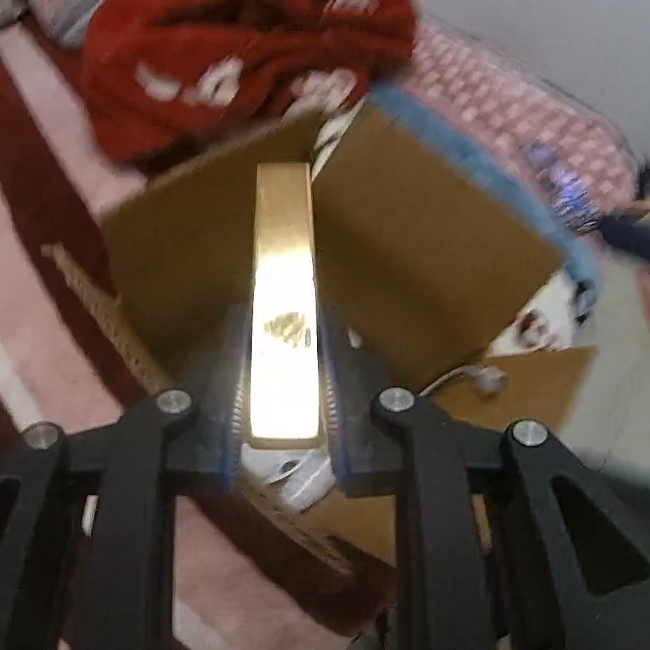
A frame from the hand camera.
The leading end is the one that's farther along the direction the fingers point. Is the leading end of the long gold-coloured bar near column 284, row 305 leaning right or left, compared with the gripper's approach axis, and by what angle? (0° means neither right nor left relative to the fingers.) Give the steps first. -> Ends: upper column 282, row 163; lower column 287, row 446
Axis, lower to upper (right, down, forward): x=-0.06, y=-0.92, z=0.39
Fingers: x=-0.10, y=-0.52, z=0.85
Result: 1° left.
